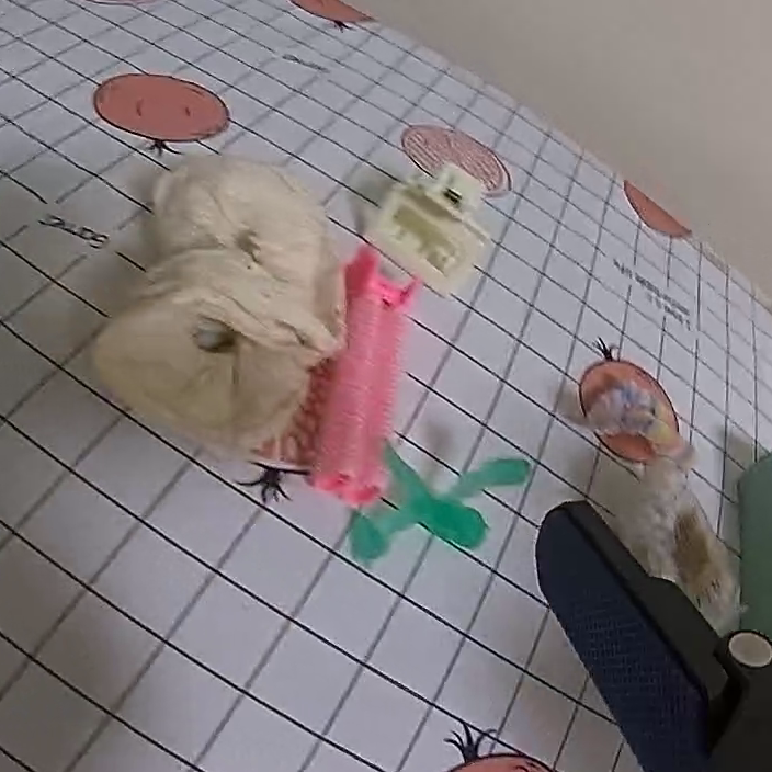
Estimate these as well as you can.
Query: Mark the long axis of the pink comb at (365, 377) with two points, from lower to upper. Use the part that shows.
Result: (342, 505) and (386, 248)
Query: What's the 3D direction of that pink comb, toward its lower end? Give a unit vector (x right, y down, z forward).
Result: [-0.12, 0.79, -0.60]
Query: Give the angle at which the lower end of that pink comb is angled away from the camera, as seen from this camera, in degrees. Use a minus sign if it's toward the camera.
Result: -39
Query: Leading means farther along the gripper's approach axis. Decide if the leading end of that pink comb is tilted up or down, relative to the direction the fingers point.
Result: up
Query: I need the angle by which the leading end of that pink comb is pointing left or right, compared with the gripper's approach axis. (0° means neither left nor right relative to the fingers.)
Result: 17° right
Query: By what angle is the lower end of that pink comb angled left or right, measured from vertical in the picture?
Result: 10° left
